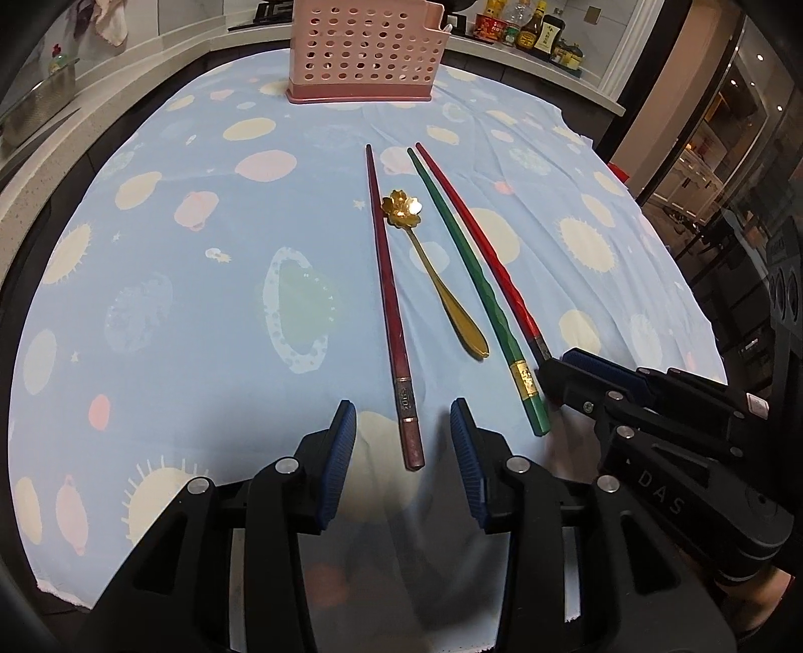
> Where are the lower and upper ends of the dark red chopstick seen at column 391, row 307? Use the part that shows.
column 417, row 470 and column 367, row 145
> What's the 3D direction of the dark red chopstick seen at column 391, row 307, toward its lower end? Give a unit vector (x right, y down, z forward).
[0.15, 0.88, -0.46]
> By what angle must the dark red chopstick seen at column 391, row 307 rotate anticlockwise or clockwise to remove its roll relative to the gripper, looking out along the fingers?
Turn it clockwise by 11°
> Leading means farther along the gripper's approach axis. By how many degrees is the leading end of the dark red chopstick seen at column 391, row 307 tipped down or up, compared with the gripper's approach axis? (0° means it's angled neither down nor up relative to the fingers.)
Up by 47°
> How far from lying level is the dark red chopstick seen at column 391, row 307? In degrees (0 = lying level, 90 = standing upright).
0°
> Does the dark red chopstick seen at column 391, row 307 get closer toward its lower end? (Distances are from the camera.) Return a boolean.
True
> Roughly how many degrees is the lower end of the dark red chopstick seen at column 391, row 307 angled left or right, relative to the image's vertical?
Right by 9°
